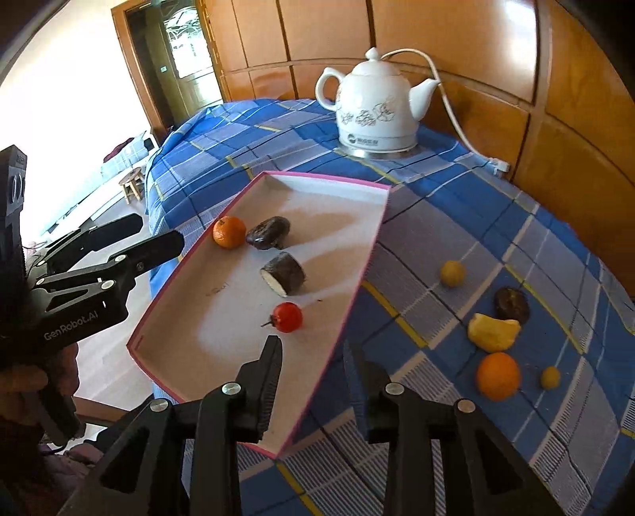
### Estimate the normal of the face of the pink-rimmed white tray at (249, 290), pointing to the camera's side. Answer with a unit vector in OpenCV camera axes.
(-0.11, -0.63, -0.76)

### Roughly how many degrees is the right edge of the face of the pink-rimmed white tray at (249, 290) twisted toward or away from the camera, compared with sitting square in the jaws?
8 degrees toward

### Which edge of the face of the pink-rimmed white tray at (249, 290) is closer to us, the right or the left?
right

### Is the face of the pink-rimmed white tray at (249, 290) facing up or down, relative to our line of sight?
up

